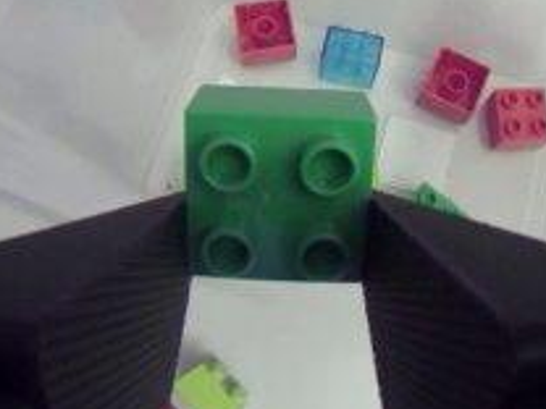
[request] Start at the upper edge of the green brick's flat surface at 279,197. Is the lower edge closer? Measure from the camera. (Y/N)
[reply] N
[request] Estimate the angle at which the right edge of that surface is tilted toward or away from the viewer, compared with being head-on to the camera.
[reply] toward by 1 degree
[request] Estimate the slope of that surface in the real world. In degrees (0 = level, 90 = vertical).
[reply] 31 degrees
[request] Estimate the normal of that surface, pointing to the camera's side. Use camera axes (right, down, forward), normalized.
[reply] [-0.03, 0.36, -0.93]
